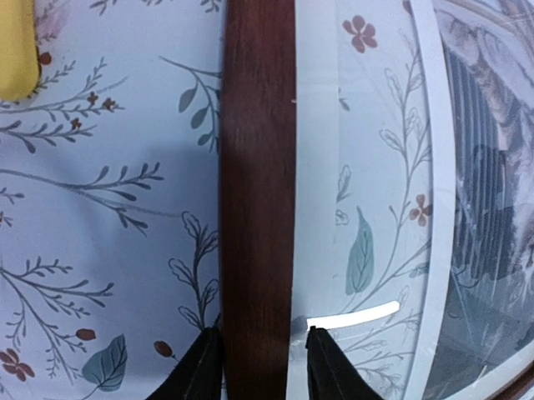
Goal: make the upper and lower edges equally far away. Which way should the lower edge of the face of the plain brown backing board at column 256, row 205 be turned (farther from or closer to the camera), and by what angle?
Turn it closer to the camera by 5°.
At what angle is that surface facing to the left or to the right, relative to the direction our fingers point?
To the right by 10°.
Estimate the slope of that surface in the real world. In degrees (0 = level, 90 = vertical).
4°.
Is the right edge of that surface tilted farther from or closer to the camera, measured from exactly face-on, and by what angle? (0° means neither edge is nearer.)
Farther from the camera by 7°.
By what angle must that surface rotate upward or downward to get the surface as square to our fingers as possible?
Turn it downward by 22°.
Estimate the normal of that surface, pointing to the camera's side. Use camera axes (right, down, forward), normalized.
x=0.16, y=0.07, z=-0.98
